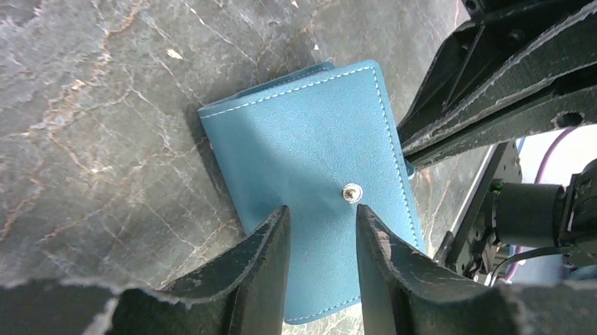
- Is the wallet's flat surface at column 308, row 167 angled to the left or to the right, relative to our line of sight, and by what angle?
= 11° to the right
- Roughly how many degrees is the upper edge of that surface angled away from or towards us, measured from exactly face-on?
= 12° towards us
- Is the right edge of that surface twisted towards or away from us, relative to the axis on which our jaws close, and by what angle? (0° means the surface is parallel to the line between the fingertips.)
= 13° away from us
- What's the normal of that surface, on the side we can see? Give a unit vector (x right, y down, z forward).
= [0.16, 0.20, -0.97]
